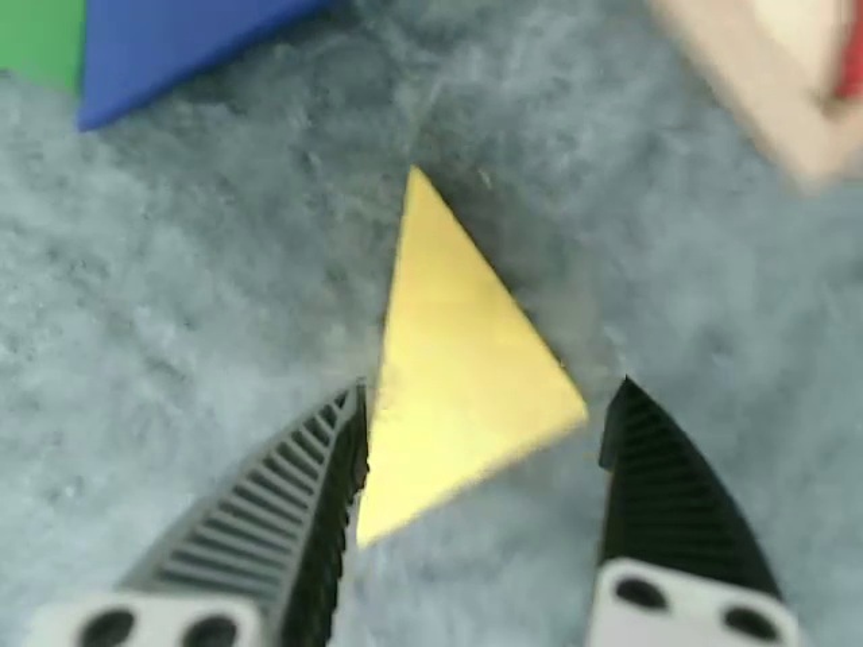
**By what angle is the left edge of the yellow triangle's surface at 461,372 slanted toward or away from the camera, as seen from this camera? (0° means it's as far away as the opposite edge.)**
0 degrees

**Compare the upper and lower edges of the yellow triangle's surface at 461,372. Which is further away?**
lower

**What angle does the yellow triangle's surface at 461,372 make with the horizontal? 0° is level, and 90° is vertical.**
2 degrees

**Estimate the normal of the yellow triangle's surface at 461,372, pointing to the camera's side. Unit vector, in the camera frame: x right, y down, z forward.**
x=-0.05, y=0.35, z=-0.94

